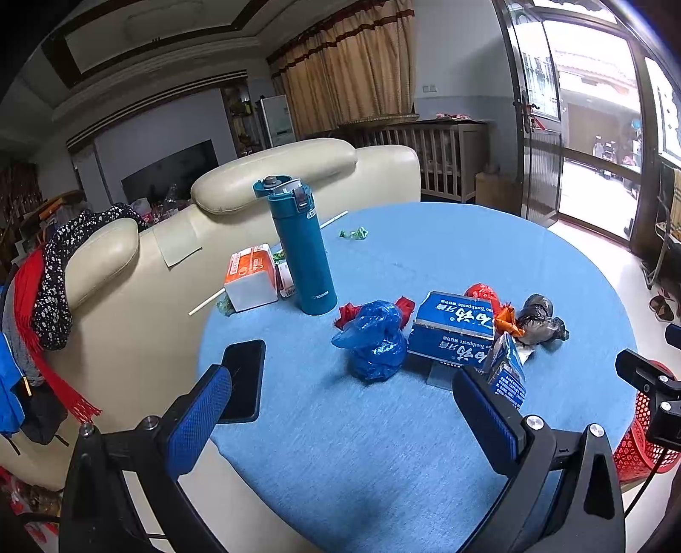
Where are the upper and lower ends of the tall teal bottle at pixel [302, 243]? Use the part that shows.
[284, 172] and [321, 314]
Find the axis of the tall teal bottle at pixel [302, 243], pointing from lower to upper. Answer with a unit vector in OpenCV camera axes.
x=-0.16, y=-0.83, z=-0.54
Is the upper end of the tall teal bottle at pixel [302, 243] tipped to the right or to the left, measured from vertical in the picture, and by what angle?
14° left
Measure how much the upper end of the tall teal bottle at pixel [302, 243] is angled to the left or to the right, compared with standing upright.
0°
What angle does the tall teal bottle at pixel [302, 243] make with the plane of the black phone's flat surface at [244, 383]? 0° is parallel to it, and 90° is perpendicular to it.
89°
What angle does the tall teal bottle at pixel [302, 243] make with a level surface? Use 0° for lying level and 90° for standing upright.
89°
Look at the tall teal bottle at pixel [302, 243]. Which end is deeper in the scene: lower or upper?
lower
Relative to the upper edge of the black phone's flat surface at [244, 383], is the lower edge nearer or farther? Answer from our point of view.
nearer
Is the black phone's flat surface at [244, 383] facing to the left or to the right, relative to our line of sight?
left
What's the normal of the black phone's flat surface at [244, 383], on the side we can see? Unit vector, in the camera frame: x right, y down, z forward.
x=-0.15, y=-0.83, z=-0.53
